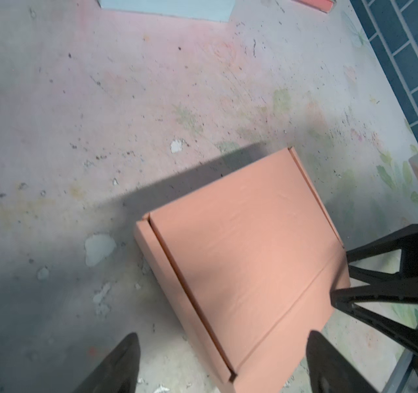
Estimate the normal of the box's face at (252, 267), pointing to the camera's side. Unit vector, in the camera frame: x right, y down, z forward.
x=0.43, y=-0.33, z=-0.84
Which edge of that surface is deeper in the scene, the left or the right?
Right.
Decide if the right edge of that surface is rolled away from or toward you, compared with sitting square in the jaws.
Away.
